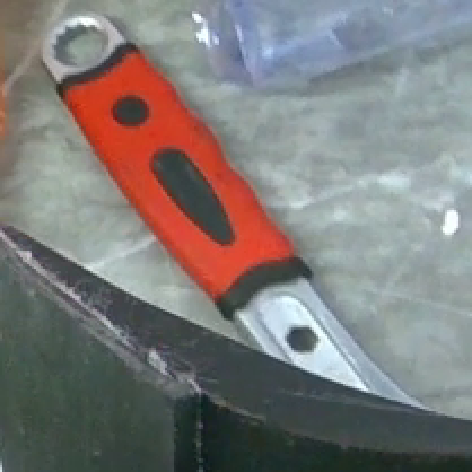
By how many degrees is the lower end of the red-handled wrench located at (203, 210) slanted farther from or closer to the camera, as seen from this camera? Closer to the camera by 23 deg.
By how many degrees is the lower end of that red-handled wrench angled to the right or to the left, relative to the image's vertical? To the right by 39 deg.
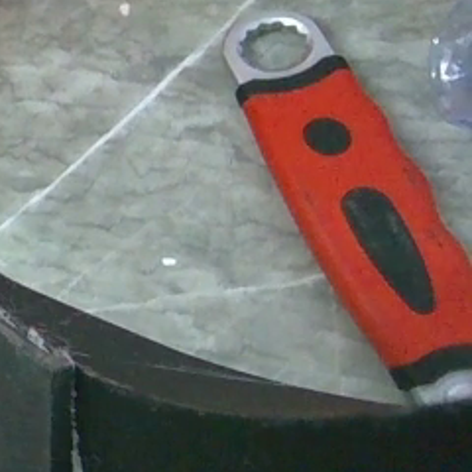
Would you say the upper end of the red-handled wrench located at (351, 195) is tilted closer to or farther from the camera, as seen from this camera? Farther from the camera.
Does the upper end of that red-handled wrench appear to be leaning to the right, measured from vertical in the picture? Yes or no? No.
